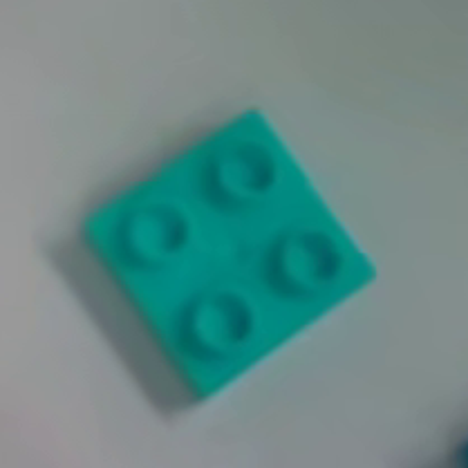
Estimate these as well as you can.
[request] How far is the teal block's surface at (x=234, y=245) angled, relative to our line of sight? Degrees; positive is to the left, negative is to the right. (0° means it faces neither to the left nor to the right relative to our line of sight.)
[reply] -9
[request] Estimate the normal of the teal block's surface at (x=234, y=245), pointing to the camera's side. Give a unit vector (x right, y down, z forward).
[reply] [0.15, -0.14, -0.98]
